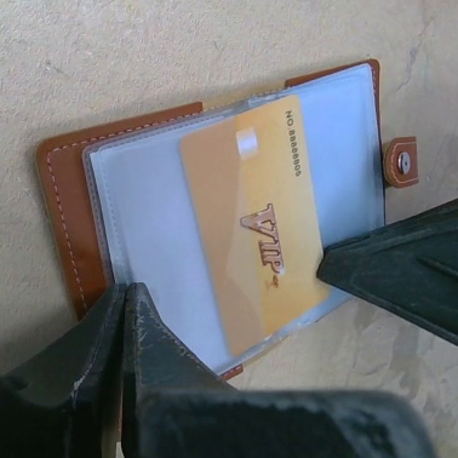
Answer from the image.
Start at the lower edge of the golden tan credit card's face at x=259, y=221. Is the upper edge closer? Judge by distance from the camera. Yep.
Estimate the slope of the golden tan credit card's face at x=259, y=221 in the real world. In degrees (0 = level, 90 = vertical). 1°.
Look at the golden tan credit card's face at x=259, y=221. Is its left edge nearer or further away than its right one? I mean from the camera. Nearer.
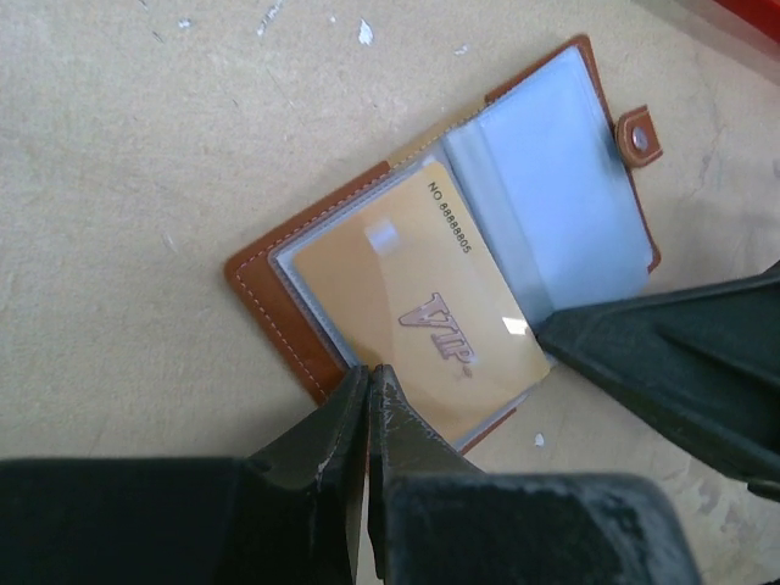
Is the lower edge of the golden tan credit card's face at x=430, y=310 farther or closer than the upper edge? Farther.
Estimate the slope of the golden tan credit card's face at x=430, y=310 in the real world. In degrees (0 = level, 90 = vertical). 10°.
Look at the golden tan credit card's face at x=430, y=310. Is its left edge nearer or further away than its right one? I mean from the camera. Nearer.
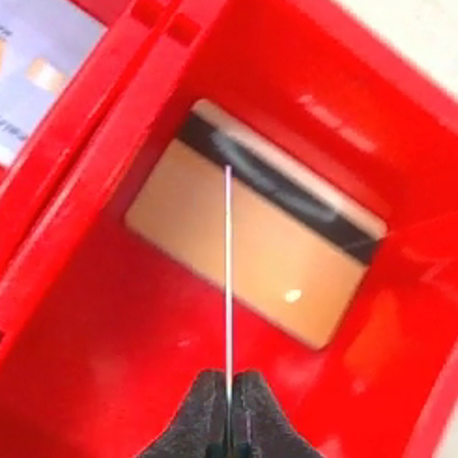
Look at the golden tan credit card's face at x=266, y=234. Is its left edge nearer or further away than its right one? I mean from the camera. Nearer.
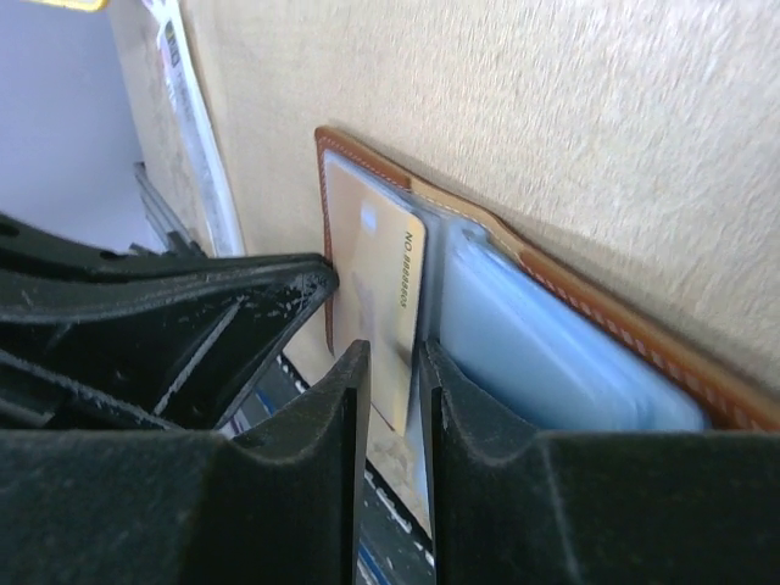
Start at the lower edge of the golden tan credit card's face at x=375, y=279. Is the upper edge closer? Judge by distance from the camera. Yep.
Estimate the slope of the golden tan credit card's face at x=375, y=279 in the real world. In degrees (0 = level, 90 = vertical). 0°.
